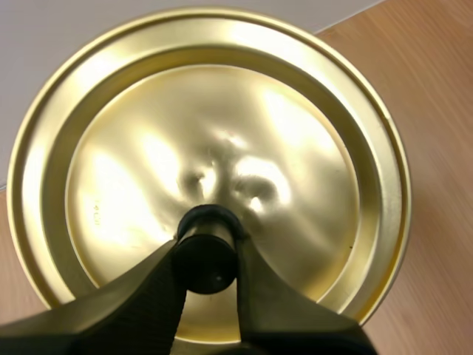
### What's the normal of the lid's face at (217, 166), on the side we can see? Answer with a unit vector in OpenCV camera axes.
[-0.01, 0.07, -1.00]

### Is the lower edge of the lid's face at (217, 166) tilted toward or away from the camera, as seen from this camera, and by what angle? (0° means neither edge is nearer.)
2° away from the camera

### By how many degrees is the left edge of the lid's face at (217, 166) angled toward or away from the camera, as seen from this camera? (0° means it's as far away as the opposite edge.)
4° away from the camera

